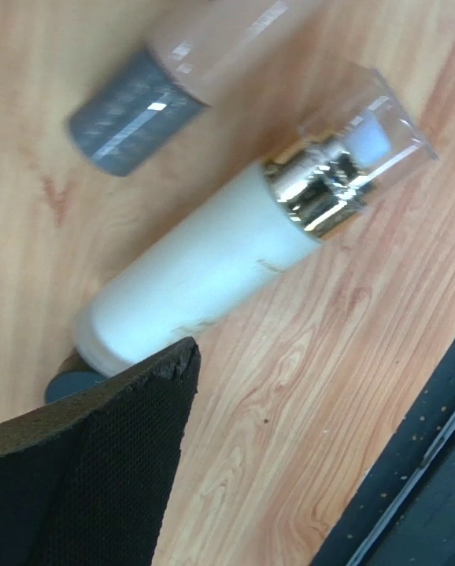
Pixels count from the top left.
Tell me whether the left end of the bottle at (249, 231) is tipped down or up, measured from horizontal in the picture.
Down

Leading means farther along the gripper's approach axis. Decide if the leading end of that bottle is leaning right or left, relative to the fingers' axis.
Right

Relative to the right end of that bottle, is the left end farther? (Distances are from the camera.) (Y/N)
Y

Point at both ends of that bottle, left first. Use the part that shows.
(84, 360) and (406, 110)

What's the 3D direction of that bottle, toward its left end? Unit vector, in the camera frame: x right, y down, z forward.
x=-0.72, y=0.56, z=0.41

